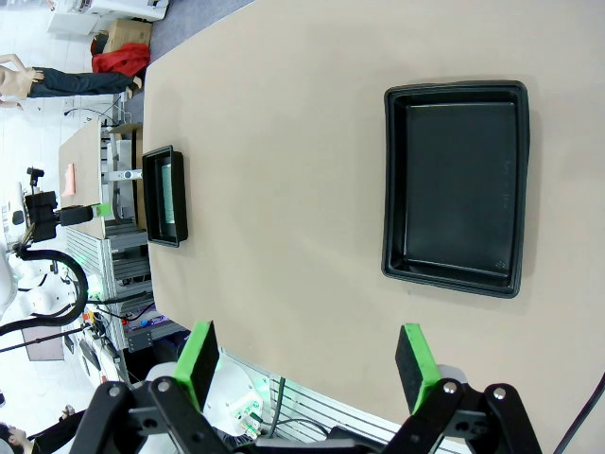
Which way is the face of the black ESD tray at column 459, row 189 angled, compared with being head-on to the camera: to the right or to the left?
left
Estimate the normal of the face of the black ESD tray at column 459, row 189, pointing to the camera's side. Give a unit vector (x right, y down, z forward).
x=-0.63, y=0.11, z=-0.77
